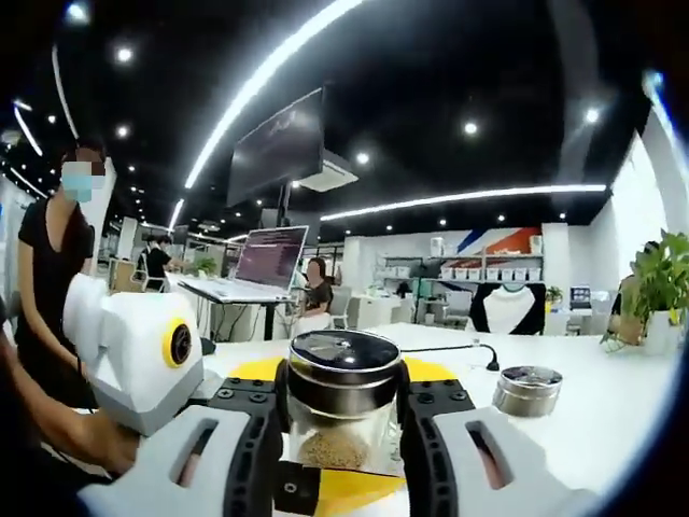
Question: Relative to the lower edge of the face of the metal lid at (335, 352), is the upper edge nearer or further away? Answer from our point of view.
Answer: further away

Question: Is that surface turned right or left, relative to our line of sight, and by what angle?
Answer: right by 5°

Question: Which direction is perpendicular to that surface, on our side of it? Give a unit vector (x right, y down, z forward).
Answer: x=0.06, y=-0.99, z=-0.10

